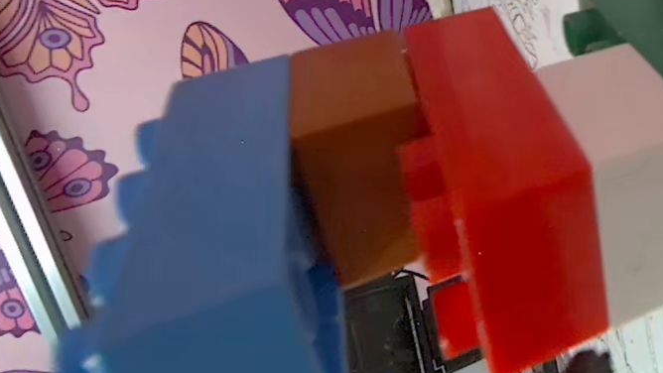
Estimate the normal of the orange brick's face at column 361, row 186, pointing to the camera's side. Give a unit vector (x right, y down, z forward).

(0.02, 0.45, -0.89)

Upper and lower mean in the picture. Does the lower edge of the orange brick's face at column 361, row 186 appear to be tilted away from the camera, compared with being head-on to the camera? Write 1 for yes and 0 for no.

1

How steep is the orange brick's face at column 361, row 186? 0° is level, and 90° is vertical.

89°

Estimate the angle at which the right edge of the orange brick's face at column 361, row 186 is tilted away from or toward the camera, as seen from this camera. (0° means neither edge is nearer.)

3° away

